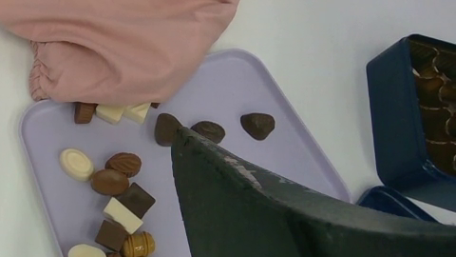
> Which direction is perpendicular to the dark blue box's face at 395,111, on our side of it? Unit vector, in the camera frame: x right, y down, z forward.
[-0.90, -0.29, -0.33]
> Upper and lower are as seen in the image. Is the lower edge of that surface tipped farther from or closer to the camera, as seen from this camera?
Closer to the camera
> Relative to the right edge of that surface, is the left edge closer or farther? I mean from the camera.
Farther
